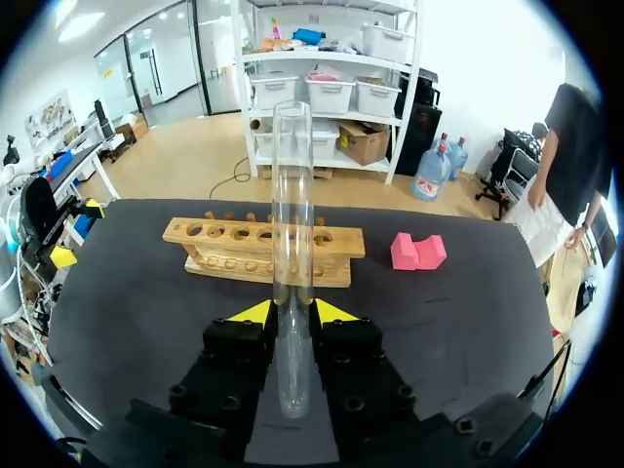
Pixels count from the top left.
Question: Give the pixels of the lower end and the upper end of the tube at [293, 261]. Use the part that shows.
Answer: [294, 417] and [294, 101]

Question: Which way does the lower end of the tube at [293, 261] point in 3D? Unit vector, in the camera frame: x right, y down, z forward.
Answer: [0.01, 0.99, -0.14]

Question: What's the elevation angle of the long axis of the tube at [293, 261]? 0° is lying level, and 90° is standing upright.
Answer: 30°

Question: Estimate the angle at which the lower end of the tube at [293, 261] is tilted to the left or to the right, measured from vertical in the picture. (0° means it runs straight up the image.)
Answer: 0°

